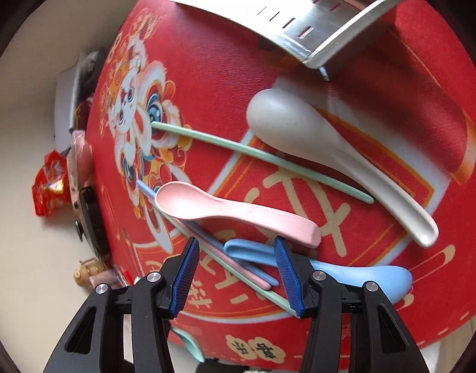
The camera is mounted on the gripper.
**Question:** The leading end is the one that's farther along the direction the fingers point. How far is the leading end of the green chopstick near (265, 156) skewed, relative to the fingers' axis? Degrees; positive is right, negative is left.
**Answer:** -54

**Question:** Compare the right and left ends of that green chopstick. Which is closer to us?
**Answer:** the right end

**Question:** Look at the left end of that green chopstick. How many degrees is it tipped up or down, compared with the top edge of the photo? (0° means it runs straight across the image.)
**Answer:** up by 19 deg

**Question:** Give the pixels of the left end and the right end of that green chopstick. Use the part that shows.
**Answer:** (151, 123) and (373, 202)

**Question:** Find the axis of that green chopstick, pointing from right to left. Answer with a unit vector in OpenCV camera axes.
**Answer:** [-0.79, -0.37, 0.48]

